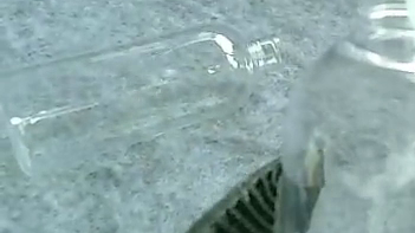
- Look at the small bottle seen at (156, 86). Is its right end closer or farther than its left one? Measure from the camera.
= Farther.
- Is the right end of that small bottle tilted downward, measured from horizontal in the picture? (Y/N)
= N
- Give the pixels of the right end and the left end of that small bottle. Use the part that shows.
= (279, 42) and (8, 139)
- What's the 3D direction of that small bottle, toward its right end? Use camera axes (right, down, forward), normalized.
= x=0.88, y=-0.37, z=0.31
